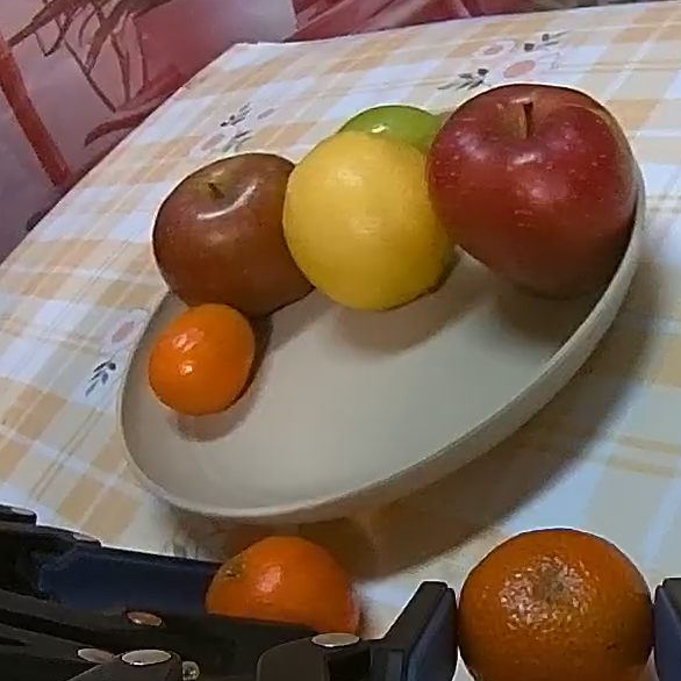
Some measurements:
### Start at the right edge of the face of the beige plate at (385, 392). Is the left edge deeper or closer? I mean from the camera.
deeper

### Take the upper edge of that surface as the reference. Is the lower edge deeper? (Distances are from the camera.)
no

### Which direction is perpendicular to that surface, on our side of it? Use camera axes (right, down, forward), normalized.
[-0.49, -0.67, -0.56]

